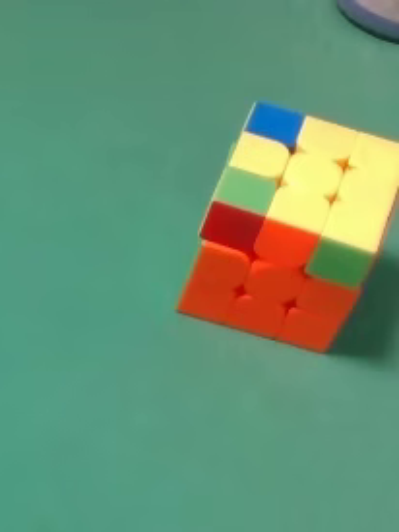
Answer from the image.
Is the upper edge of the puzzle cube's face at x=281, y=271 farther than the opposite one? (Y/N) N
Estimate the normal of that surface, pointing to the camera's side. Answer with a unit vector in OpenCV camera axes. (-0.20, 0.71, -0.67)
